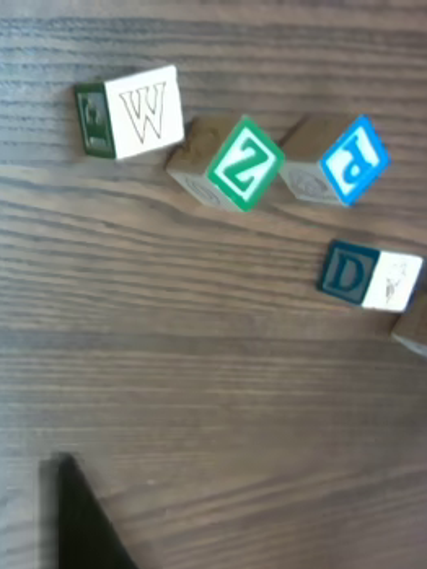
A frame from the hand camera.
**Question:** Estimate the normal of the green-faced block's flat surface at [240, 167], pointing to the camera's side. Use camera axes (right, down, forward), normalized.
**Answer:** (0.60, 0.27, -0.76)

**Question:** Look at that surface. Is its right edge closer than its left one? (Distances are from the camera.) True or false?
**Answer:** False.

